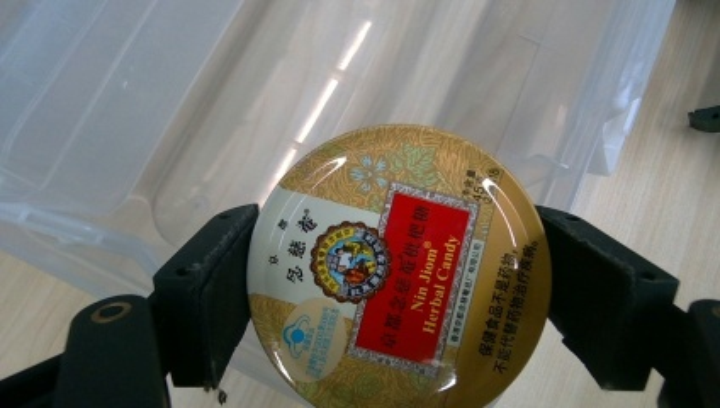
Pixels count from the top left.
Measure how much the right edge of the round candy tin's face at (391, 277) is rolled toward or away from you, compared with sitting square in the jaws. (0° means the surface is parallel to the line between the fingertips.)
toward by 1 deg
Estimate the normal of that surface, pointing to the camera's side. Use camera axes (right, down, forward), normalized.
x=-0.03, y=-0.03, z=-1.00
